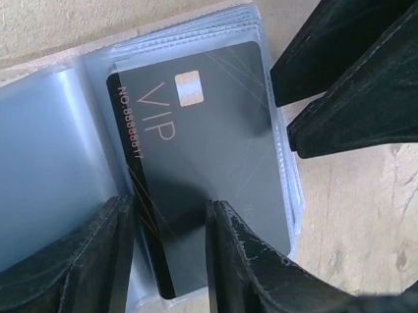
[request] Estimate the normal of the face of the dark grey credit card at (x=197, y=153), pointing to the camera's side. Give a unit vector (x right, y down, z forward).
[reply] x=0.41, y=0.21, z=-0.89
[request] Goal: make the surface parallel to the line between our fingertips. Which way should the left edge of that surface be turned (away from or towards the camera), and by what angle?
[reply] turn it 21 deg away from the camera
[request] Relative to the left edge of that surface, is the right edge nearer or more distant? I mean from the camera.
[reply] more distant
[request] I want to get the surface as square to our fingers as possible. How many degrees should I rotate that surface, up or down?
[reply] turn it 37 deg down
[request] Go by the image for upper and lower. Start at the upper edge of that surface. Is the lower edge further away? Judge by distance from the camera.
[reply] yep
